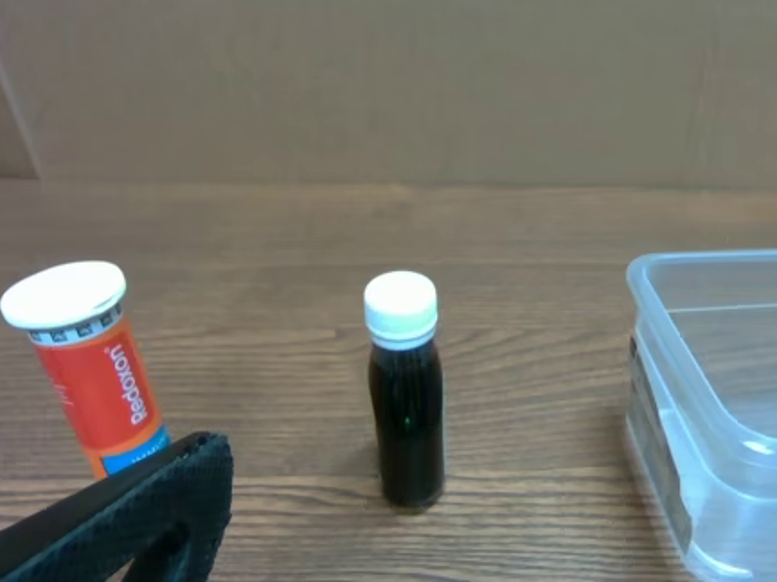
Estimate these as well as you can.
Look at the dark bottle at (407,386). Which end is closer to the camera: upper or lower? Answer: The upper end
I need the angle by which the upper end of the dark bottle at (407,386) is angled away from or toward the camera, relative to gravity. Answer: Away from the camera by 8 degrees
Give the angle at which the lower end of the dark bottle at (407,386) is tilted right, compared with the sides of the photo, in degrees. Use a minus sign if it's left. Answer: 3
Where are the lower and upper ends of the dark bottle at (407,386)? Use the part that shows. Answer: (412,508) and (402,271)
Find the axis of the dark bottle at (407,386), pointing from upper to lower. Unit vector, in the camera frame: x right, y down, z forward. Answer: [0.05, 0.91, 0.42]
